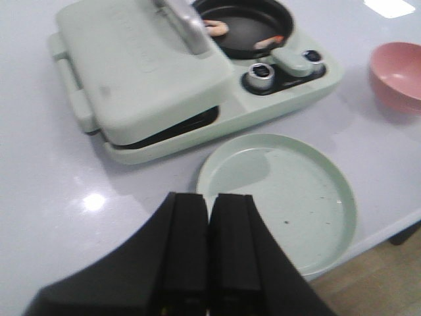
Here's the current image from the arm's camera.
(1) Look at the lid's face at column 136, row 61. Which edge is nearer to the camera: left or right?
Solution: right
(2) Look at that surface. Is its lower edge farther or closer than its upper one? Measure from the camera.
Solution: closer
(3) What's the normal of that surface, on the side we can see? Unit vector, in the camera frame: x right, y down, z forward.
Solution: x=-0.12, y=-0.50, z=-0.86
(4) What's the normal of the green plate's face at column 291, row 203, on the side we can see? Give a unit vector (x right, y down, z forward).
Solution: x=0.03, y=-0.57, z=-0.82
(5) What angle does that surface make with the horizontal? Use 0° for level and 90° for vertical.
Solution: 0 degrees
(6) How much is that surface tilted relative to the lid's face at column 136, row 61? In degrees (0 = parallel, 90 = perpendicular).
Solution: 10 degrees
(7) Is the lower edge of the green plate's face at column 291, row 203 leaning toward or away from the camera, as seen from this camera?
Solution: toward
